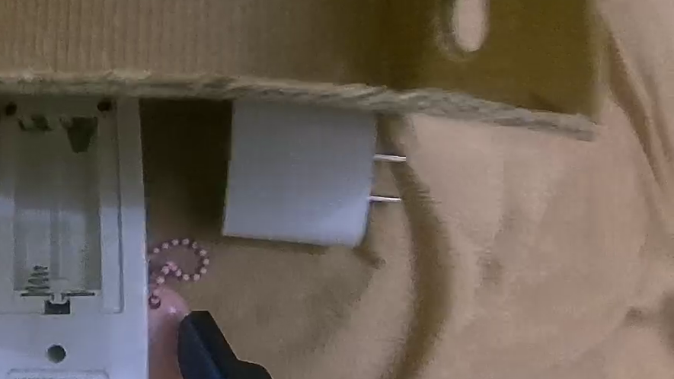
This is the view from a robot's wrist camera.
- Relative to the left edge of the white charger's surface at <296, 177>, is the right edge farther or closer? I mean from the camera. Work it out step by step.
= Normal (right, down, forward): x=0.27, y=0.12, z=-0.95
Result: Farther
